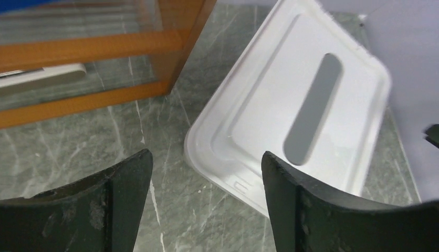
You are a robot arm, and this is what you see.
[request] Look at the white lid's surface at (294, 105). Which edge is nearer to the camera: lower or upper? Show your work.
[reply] Normal (right, down, forward): [0.37, -0.21, -0.91]
Result: the lower edge
